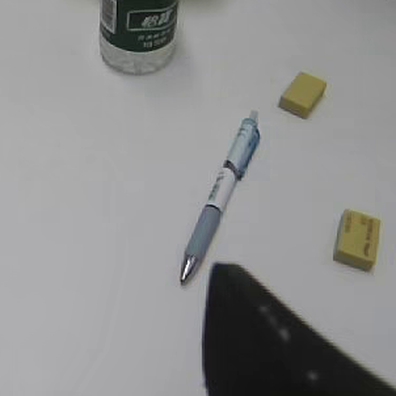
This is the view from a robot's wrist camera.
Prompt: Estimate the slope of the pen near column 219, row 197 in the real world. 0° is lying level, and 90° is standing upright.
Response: 0°

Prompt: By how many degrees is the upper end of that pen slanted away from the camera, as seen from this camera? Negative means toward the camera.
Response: 38

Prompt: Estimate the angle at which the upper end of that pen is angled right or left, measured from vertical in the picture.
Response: 25° right

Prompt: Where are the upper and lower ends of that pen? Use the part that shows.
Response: column 259, row 112 and column 180, row 283

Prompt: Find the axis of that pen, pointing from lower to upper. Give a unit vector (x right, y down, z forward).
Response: [0.35, -0.73, 0.59]

